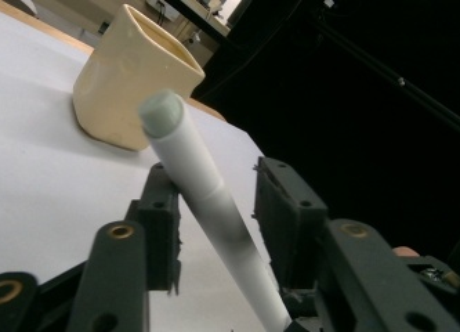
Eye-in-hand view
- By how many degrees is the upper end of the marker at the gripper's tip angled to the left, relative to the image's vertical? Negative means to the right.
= 29
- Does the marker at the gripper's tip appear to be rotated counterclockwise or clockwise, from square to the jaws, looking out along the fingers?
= CCW
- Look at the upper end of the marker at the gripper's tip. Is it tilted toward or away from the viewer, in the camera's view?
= toward
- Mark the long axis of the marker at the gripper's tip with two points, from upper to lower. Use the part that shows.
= <151, 95> and <282, 331>
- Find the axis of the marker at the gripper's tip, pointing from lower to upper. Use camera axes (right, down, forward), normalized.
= [-0.42, -0.83, -0.36]
